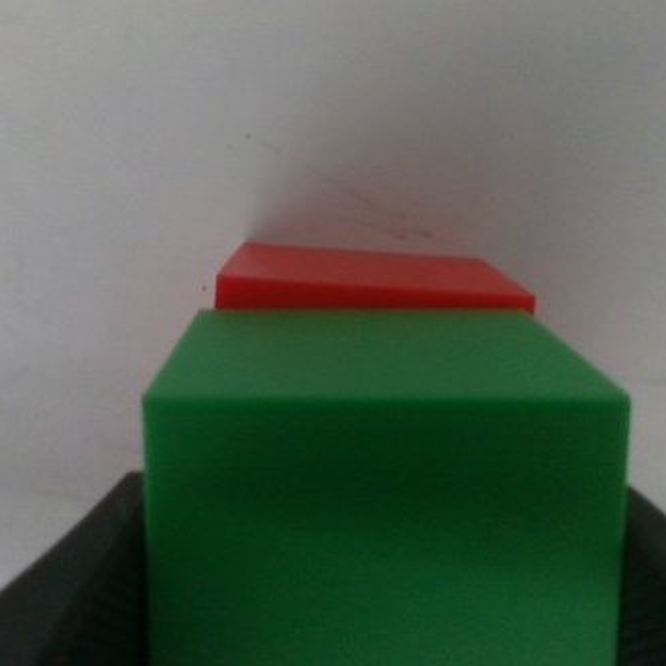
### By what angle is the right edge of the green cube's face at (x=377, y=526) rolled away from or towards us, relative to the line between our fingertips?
2° away

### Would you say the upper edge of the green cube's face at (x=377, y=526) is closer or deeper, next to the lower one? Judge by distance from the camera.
Closer

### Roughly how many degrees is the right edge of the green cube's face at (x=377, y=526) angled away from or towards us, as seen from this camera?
5° away

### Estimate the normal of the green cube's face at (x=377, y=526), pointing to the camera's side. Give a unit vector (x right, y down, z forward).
(0.04, 0.10, -0.99)

